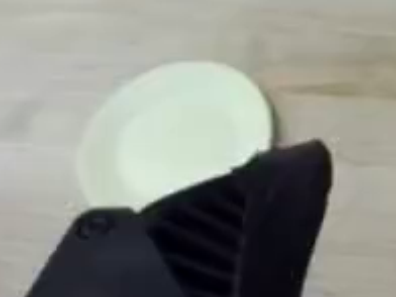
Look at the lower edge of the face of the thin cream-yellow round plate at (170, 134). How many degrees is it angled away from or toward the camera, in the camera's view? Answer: toward by 28 degrees
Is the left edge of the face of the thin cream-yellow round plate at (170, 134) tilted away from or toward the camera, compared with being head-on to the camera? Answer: away
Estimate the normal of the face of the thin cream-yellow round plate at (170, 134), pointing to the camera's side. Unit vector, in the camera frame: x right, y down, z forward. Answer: [-0.39, -0.41, -0.83]
